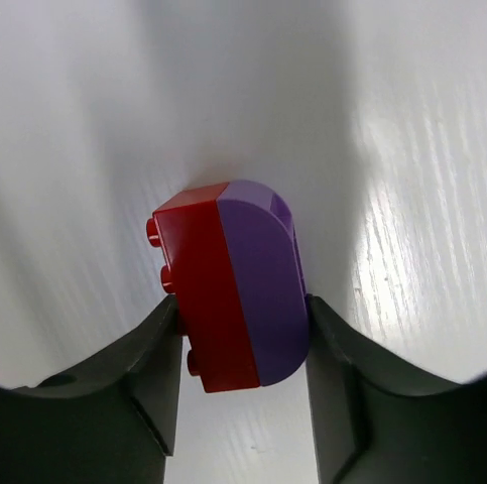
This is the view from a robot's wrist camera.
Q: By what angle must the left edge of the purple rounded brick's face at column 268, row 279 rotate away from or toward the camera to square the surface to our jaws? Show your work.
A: Normal (right, down, forward): [0.01, 0.29, -0.96]
Line between the fingertips: [1.00, -0.01, -0.01]
Result: turn it 1 degree away from the camera
